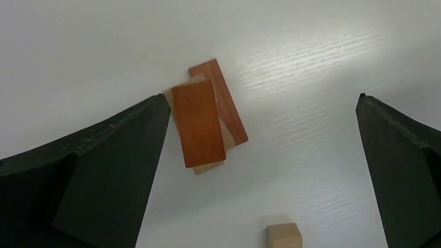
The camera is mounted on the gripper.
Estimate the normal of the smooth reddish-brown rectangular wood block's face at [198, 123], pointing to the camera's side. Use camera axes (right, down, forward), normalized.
x=-0.07, y=0.09, z=-0.99
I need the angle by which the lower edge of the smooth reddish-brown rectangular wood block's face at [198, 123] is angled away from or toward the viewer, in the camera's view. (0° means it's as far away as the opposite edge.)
away by 5 degrees
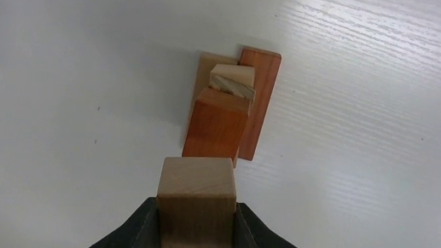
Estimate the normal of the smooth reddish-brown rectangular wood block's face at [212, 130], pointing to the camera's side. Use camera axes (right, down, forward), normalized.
x=-0.22, y=0.30, z=-0.93
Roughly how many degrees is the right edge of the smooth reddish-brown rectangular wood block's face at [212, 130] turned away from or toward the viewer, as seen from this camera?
toward by 14 degrees
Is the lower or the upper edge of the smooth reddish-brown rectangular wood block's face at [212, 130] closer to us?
upper
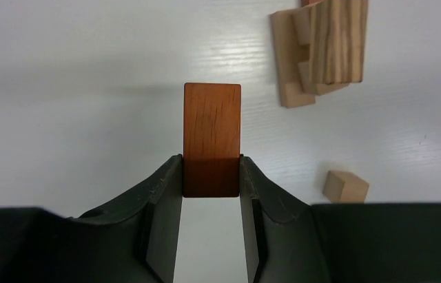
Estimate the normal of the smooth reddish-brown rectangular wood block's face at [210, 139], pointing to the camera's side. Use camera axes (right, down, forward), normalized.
x=0.06, y=0.10, z=-0.99
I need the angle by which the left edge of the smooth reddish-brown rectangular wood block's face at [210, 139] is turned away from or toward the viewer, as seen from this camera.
toward by 1 degree
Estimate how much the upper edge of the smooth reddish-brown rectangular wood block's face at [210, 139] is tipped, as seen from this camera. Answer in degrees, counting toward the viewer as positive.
5
